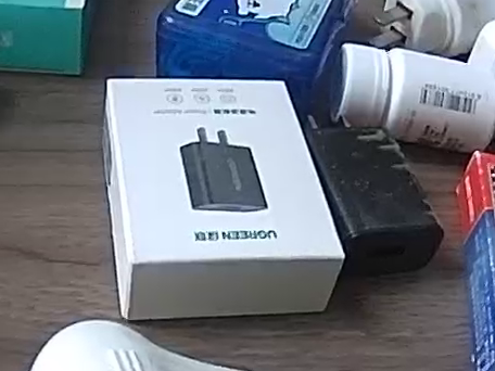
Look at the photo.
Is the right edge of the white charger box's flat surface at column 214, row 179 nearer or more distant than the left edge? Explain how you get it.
Normal (right, down, forward): [0.16, -0.70, -0.70]
Result: more distant
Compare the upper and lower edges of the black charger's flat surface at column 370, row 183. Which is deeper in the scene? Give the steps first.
Normal (right, down, forward): [0.18, -0.69, -0.70]
Result: upper
